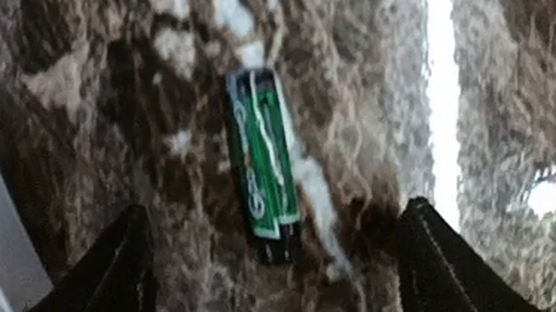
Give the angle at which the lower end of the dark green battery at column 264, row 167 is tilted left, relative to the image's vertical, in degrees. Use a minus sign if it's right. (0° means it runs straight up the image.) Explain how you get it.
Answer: Ends: lower column 281, row 264; upper column 248, row 69
Result: -10
